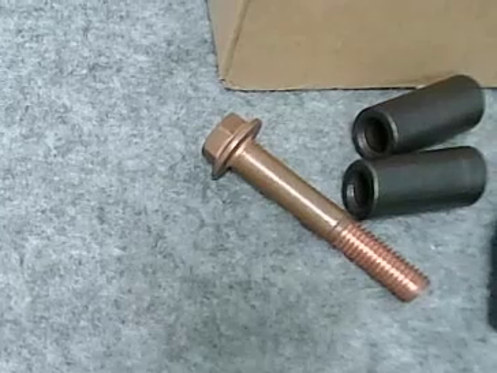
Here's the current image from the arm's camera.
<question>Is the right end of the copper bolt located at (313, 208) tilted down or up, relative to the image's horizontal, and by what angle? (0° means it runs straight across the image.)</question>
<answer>down by 38°</answer>
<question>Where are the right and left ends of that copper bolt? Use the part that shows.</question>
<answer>(421, 292) and (212, 130)</answer>
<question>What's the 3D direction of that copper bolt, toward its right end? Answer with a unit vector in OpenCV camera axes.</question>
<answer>[0.76, 0.63, -0.16]</answer>
